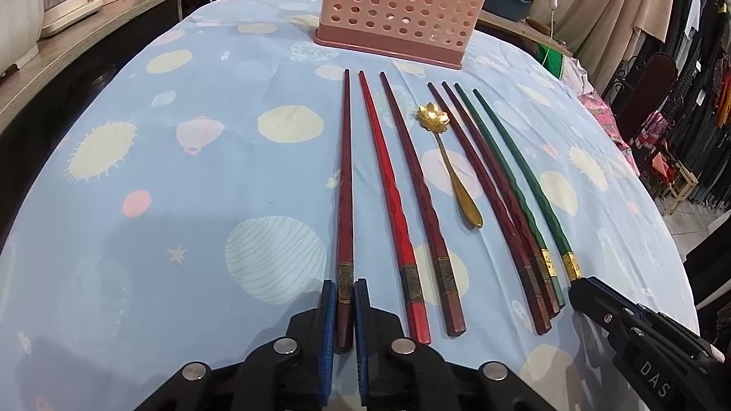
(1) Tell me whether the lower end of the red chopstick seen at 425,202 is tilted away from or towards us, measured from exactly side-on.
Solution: Towards
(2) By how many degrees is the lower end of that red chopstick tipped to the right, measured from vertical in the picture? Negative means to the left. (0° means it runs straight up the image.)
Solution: 16
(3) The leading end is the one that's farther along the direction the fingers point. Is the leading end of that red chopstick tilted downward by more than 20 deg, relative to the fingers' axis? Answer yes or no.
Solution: No
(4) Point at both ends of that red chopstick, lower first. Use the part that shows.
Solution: 458,336 and 381,72
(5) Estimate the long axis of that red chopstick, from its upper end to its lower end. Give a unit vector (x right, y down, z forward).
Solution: [0.11, 0.78, -0.62]
